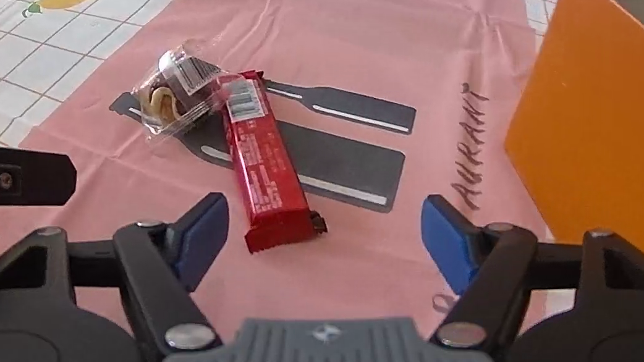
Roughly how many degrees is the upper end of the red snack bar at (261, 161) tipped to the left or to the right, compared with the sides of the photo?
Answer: 17 deg left.
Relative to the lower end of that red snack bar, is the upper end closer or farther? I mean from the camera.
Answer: Farther.
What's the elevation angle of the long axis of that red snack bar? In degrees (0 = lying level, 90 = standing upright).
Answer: 2 deg.
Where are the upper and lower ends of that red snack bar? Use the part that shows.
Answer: (236, 75) and (288, 245)
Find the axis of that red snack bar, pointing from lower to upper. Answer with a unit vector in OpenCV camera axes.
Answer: (-0.31, -0.76, 0.57)
